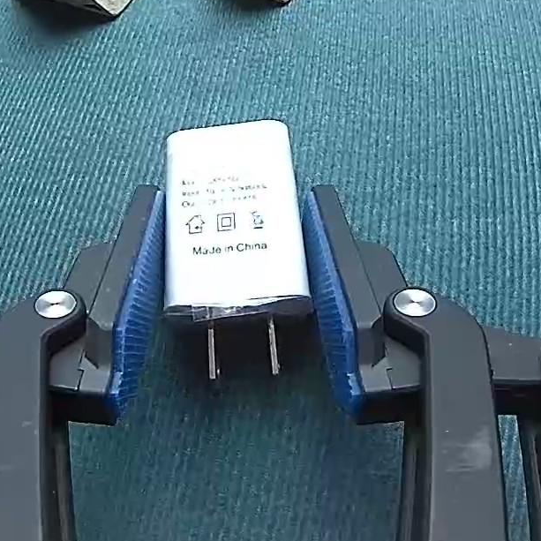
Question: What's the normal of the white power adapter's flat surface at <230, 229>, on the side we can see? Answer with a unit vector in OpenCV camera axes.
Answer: x=-0.05, y=-0.40, z=-0.92

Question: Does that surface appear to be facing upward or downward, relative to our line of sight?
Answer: upward

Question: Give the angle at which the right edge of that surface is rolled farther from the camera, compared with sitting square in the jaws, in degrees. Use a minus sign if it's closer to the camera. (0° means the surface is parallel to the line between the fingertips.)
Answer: -5

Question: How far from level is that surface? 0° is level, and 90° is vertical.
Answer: 8°

